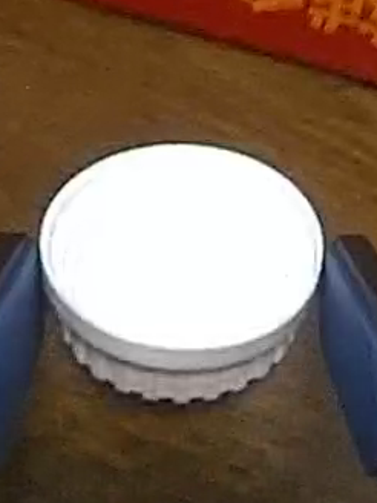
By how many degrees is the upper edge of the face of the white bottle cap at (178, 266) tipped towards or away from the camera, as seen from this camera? Away from the camera by 39 degrees
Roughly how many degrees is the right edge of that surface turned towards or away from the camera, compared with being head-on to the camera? Away from the camera by 3 degrees
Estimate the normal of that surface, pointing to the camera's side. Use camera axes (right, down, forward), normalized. x=0.04, y=-0.64, z=-0.77
